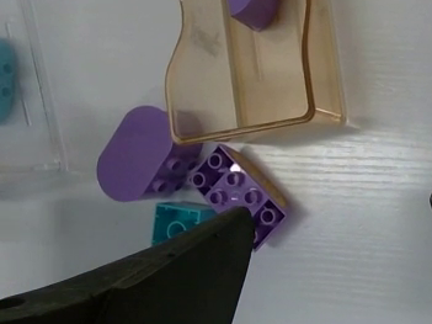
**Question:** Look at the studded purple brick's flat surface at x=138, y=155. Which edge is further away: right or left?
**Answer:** left

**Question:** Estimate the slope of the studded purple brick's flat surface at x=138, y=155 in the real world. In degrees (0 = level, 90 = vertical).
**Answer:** 0 deg

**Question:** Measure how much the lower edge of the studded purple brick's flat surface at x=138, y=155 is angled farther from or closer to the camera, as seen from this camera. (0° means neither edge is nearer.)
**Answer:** 2 deg closer

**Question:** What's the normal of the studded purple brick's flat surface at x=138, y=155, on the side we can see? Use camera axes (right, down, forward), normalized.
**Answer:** [-0.51, -0.01, -0.86]

